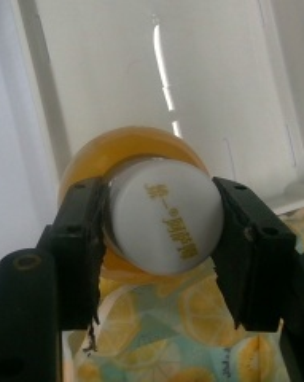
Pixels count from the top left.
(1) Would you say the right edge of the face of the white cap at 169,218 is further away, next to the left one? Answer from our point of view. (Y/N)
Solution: Y
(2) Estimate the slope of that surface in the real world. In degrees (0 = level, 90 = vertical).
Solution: 6°
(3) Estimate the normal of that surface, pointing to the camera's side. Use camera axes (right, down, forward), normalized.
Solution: (0.17, -0.05, -0.98)
